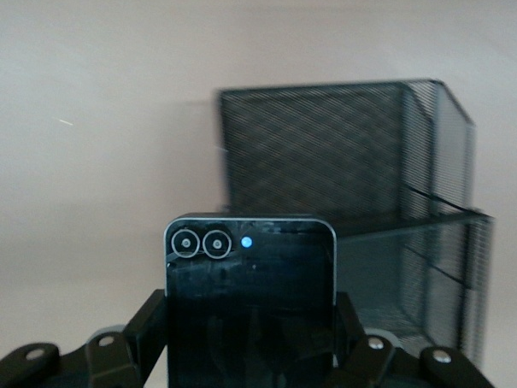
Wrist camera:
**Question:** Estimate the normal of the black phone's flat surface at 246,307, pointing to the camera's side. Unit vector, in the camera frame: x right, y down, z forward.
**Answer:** [-0.10, 0.06, -0.99]

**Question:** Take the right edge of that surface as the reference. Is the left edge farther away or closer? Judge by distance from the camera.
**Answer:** farther away

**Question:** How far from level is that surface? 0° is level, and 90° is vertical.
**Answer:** 17 degrees

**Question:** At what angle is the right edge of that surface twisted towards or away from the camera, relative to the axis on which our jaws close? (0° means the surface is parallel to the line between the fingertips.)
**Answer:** 3 degrees towards the camera

